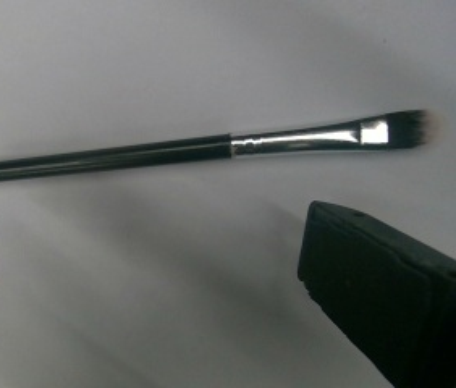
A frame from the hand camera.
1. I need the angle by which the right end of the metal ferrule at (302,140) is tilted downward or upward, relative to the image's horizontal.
Up by 5 degrees
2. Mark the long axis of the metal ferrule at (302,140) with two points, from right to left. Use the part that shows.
(388,133) and (231,146)
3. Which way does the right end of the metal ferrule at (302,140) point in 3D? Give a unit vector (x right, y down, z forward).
(1.00, -0.06, 0.05)
